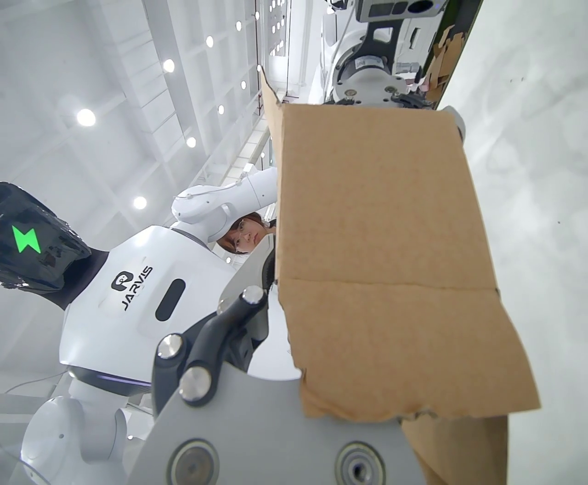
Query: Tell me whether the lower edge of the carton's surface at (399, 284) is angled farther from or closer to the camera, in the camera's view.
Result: closer
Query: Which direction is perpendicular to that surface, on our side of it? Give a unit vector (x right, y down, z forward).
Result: [0.03, -0.39, -0.92]
